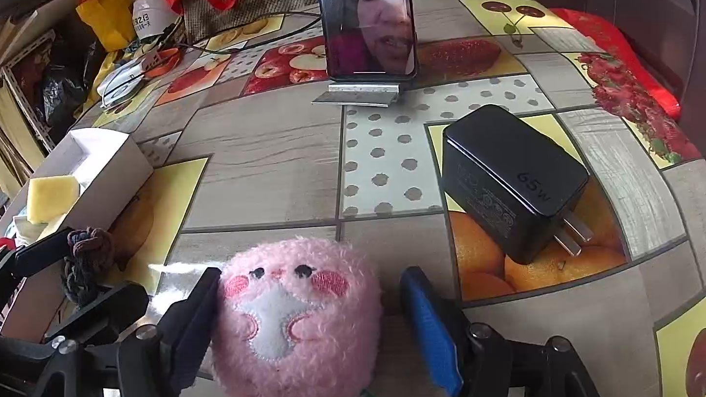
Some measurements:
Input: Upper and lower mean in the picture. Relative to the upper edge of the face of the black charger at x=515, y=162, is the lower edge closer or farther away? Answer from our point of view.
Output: closer
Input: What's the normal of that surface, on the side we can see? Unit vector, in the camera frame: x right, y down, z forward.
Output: [-0.19, -0.62, -0.76]
